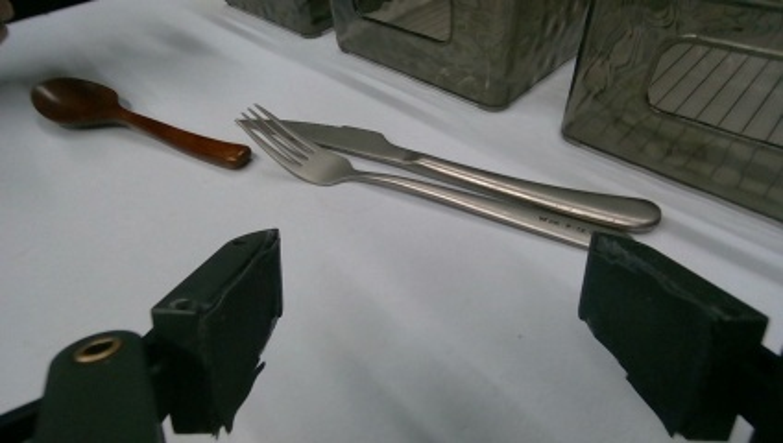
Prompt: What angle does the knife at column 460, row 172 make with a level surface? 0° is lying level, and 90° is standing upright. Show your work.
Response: Ends: right column 656, row 228; left column 285, row 123
Axis, left to right (right, down, forward): [0.86, 0.31, -0.40]
Up: [-0.10, -0.67, -0.73]
Result: 0°.

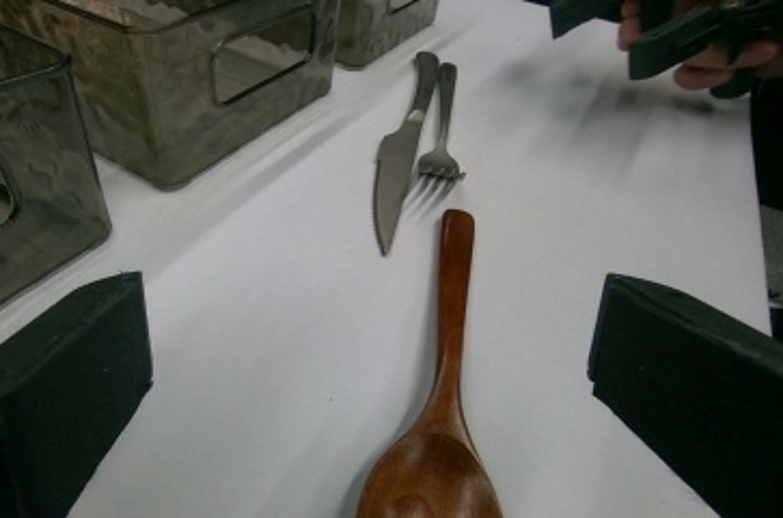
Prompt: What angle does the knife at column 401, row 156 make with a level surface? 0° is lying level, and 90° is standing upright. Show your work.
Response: Ends: upper column 435, row 54; lower column 370, row 250
Axis, lower to upper (right, down, forward): [0.19, -0.69, 0.70]
Up: [0.19, -0.68, -0.70]
Result: 1°.

